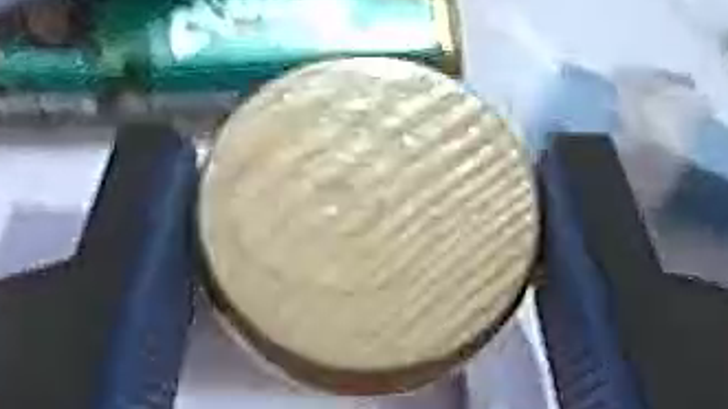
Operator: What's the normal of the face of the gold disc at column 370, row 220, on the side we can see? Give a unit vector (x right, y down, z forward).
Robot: x=0.06, y=-0.23, z=-0.97
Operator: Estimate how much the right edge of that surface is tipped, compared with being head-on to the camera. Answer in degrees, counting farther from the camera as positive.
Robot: 4
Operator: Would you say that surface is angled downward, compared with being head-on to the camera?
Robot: Nope
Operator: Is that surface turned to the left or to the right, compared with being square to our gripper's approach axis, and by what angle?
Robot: To the right by 3°
